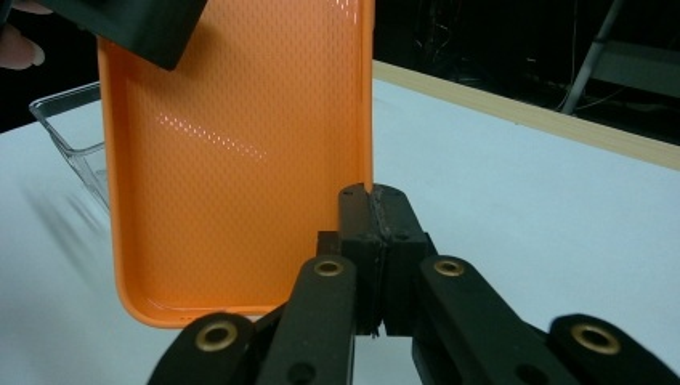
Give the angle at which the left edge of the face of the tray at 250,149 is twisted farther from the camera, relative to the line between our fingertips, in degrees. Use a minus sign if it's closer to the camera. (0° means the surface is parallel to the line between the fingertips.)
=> -4
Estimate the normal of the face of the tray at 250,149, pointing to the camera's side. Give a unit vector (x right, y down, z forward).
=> x=0.08, y=0.12, z=-0.99
